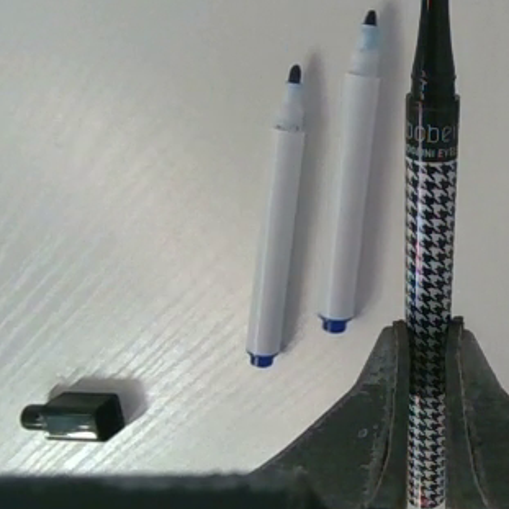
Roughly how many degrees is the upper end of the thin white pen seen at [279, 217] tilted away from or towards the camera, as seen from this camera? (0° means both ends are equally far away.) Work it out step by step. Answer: Ends: upper [299, 66]; lower [261, 367]
Axis, lower to upper (right, down, forward): [0.10, -0.93, -0.36]
Result: 19° towards the camera
